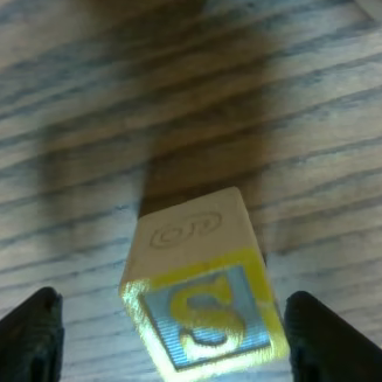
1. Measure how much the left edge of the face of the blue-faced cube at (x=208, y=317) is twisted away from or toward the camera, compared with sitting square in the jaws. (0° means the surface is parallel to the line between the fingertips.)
away by 2°
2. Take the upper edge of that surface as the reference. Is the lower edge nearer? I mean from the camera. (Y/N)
N
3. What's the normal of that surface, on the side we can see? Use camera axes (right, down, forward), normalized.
[-0.02, 0.37, -0.93]
